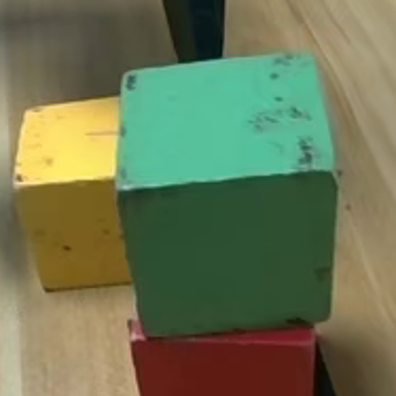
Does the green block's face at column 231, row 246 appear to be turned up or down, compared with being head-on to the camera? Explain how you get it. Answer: Normal (right, down, forward): x=0.05, y=0.62, z=-0.78
Result: down
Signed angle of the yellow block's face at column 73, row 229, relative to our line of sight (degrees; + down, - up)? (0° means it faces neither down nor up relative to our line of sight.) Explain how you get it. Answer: Normal (right, down, forward): x=0.05, y=0.58, z=-0.81
Result: 38
